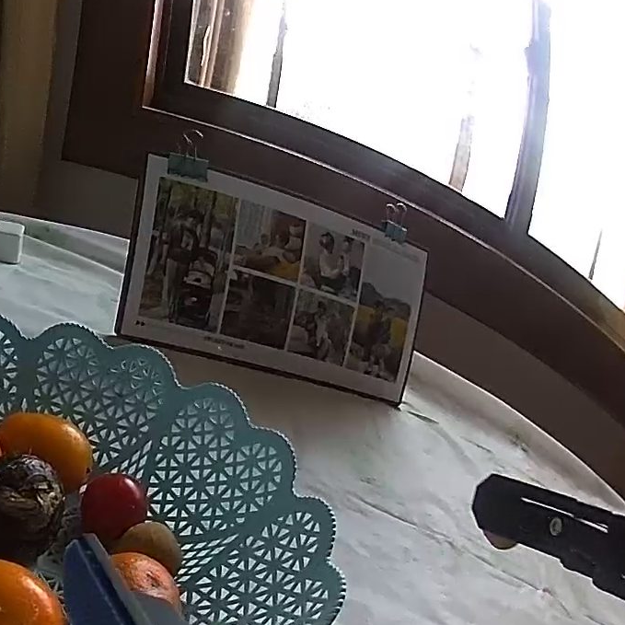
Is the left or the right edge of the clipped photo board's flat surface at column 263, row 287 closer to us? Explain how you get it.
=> Normal (right, down, forward): x=0.52, y=0.10, z=-0.85
Result: left
